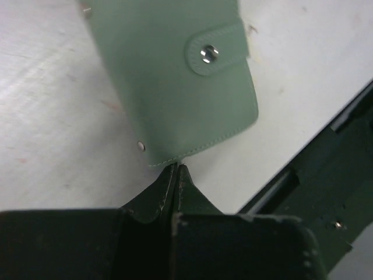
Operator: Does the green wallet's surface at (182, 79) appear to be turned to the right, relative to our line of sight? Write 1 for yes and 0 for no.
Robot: 1
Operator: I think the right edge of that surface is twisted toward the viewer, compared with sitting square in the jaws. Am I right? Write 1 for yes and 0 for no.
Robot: 0
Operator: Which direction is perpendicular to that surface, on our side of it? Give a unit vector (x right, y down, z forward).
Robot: [0.40, 0.26, -0.88]
